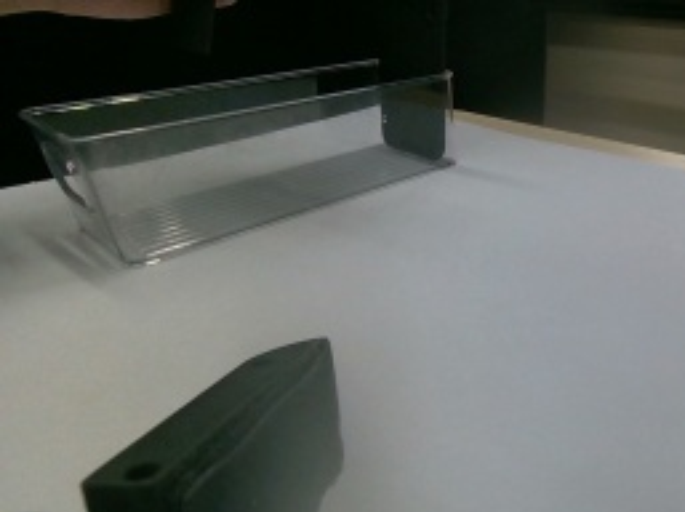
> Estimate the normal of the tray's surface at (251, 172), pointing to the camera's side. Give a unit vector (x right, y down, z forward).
[0.55, 0.34, -0.76]
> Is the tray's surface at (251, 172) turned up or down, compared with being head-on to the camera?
down
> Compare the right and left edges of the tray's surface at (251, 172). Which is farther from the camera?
right
